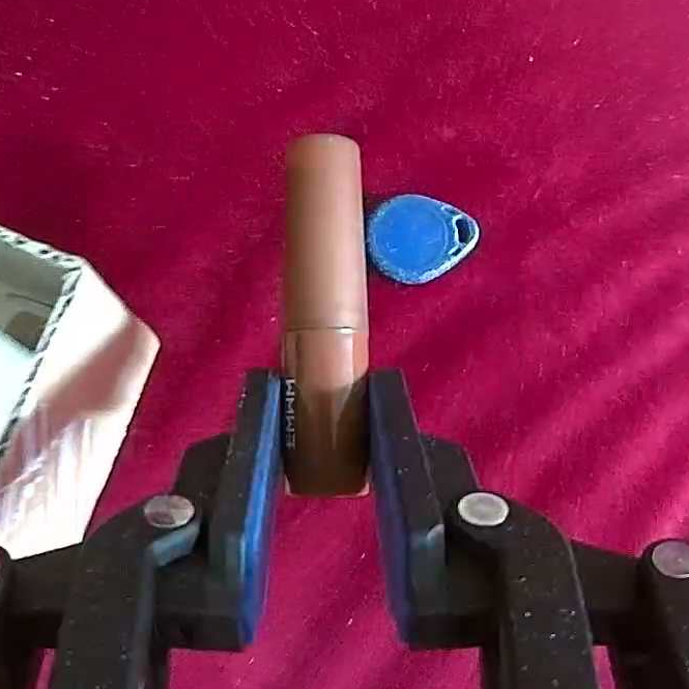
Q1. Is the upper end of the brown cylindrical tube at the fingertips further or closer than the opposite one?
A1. further

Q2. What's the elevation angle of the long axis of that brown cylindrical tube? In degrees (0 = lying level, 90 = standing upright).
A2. 0 degrees

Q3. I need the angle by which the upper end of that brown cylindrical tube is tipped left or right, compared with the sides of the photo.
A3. left by 1 degree

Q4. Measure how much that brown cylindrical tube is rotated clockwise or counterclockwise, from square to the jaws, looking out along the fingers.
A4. counterclockwise by 2 degrees

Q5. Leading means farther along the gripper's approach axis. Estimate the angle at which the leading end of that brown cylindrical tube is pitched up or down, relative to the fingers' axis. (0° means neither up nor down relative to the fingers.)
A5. up by 54 degrees

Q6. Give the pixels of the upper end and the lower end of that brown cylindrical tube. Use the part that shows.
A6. (x=322, y=134) and (x=329, y=497)

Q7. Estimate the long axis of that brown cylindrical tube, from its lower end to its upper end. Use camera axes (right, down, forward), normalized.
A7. (-0.03, -0.98, 0.17)

